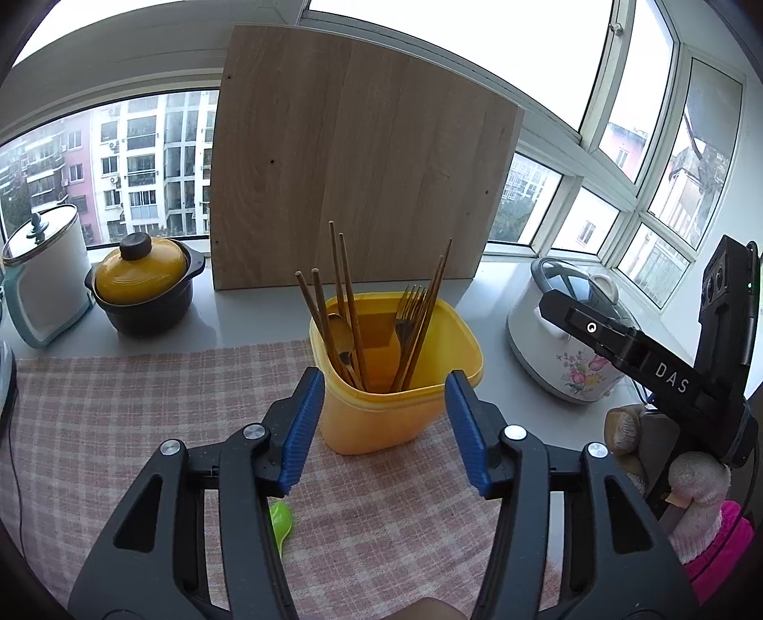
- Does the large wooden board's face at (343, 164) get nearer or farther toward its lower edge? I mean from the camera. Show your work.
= Normal (right, down, forward): [0.41, 0.56, -0.72]
Result: farther
